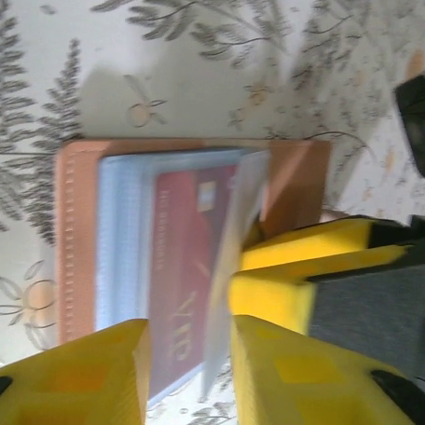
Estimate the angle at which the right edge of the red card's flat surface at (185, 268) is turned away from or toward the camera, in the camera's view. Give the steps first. Normal (right, down, forward): (0.74, 0.24, -0.63)
Result: 47 deg away
